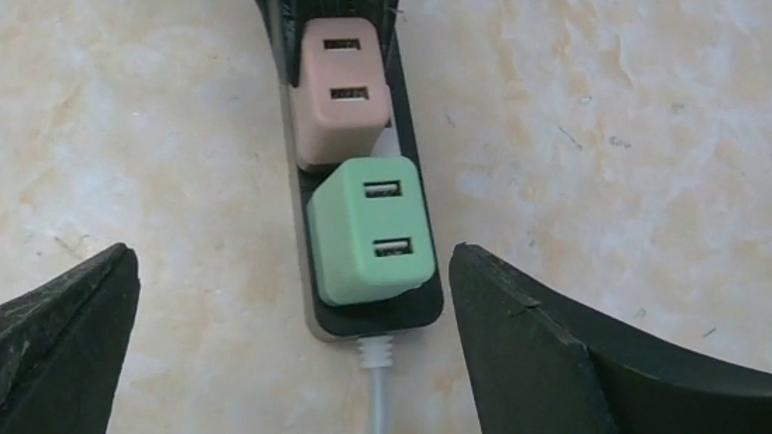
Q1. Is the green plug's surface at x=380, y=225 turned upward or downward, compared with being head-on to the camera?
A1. up

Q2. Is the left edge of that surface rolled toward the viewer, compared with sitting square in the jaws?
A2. yep

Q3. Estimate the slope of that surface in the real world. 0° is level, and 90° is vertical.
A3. 5 degrees

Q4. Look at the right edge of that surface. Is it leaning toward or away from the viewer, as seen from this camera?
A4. away

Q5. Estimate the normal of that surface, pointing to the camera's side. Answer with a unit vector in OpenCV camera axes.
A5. (0.30, -0.23, -0.93)

